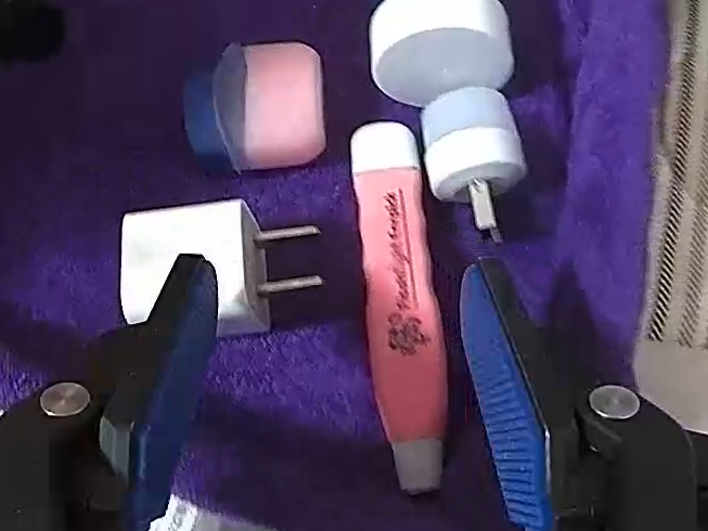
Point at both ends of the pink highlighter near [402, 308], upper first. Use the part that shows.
[380, 122] and [423, 492]
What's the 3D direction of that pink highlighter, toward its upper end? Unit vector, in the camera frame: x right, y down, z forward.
x=-0.09, y=-0.94, z=0.33
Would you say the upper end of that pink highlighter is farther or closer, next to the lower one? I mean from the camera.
farther
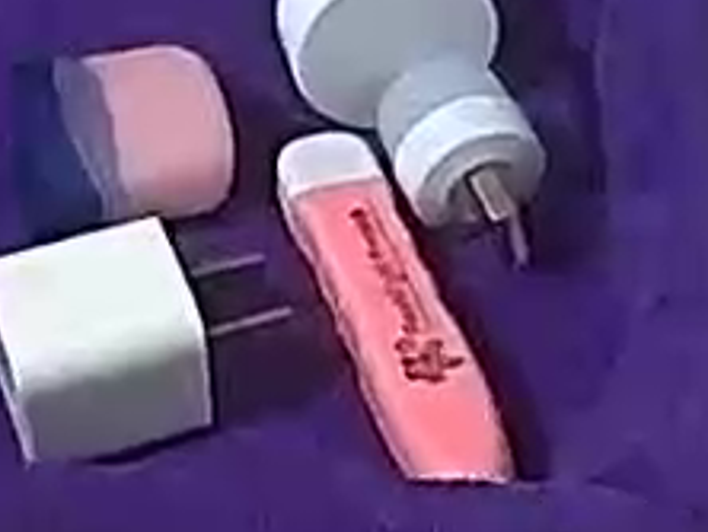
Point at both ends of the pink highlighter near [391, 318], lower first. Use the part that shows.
[475, 496] and [307, 140]
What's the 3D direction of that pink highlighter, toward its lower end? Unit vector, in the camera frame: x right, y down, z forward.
x=0.32, y=0.68, z=-0.66
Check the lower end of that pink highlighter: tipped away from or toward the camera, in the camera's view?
toward
